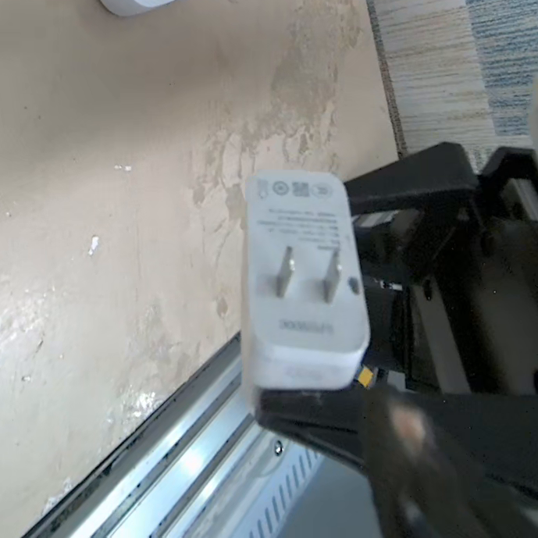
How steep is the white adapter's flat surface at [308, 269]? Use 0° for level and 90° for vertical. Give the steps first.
Normal (right, down, forward): (0.10, -0.47, -0.88)
Up: (0.84, 0.06, -0.54)
Result: 58°.
